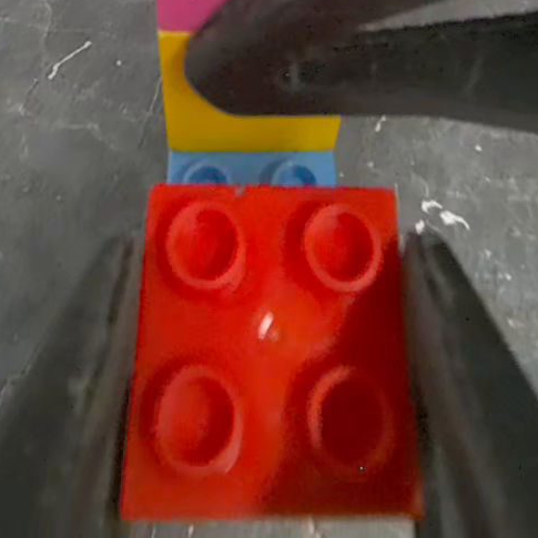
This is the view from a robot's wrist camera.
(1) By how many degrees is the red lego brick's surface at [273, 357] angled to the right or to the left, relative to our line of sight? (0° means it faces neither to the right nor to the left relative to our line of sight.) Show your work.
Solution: Normal (right, down, forward): (0.03, -0.19, -0.98)
Result: 2° right
